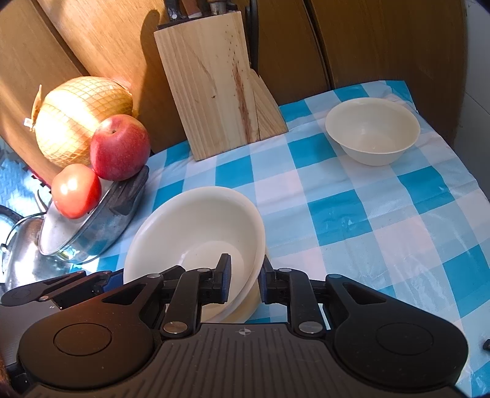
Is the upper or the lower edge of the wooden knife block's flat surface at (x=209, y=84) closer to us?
Upper.
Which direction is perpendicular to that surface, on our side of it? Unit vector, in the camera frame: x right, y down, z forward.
x=0.04, y=0.75, z=-0.67
